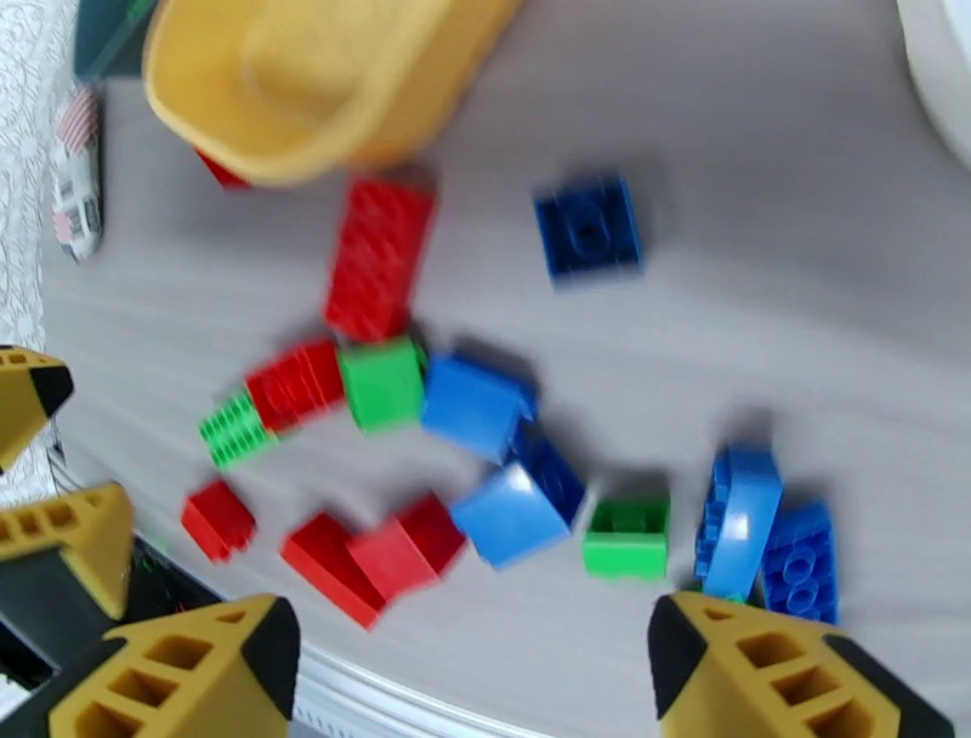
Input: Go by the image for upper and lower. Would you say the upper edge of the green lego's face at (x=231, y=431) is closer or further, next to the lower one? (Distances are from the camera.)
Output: closer
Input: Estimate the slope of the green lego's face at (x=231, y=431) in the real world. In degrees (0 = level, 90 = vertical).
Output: 4 degrees
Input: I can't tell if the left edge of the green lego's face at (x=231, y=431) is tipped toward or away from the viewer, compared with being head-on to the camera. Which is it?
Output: away
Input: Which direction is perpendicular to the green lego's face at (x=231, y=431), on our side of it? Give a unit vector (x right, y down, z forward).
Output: [-0.34, 0.17, -0.93]
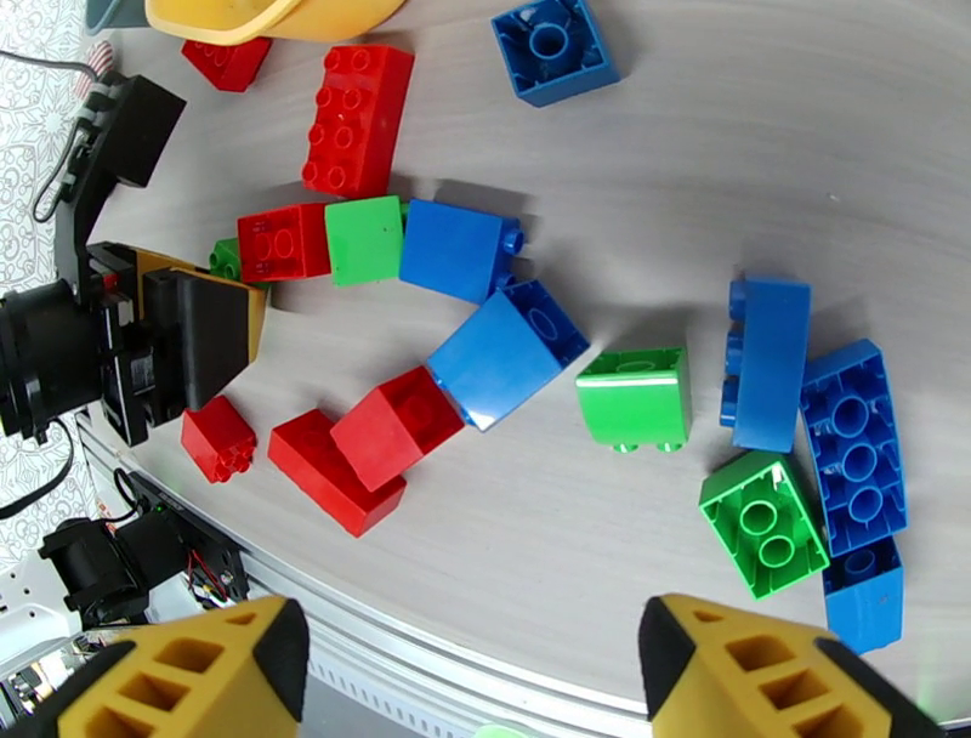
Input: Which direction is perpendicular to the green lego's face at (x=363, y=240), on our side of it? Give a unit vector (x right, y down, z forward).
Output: [0.27, 0.12, -0.96]
